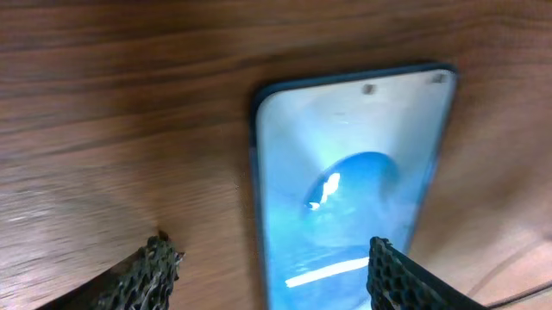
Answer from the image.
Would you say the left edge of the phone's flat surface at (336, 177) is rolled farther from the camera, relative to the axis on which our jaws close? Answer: Nope
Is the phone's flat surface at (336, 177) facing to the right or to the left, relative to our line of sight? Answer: Right
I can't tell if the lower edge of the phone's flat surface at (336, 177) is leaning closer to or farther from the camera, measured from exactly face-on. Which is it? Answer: Farther
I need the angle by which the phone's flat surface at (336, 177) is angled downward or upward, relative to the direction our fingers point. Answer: 4 degrees down
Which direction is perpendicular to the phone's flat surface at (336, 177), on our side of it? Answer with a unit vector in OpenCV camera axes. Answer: (0.34, 0.47, -0.82)
